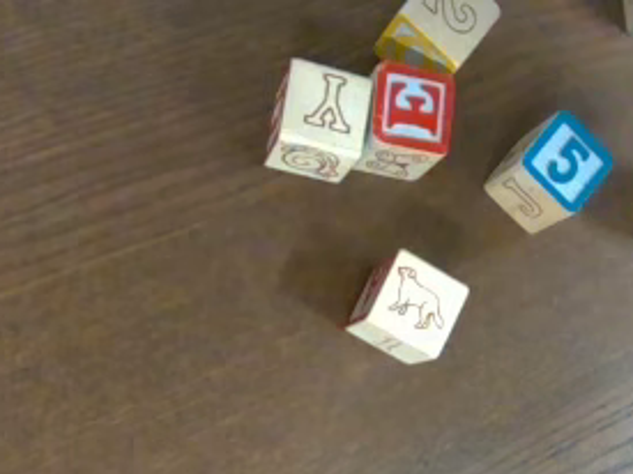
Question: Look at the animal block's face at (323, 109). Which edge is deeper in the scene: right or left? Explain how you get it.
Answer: Normal (right, down, forward): [0.23, -0.22, -0.95]
Result: Right.

